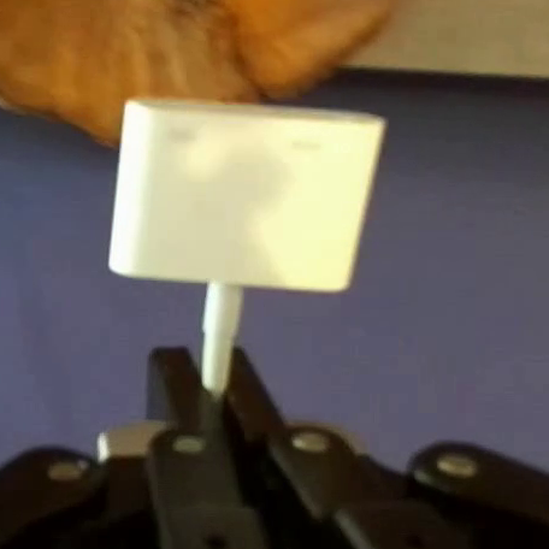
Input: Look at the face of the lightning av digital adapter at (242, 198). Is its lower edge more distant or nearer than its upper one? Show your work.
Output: Normal (right, down, forward): (0.17, 0.32, -0.93)
Result: more distant
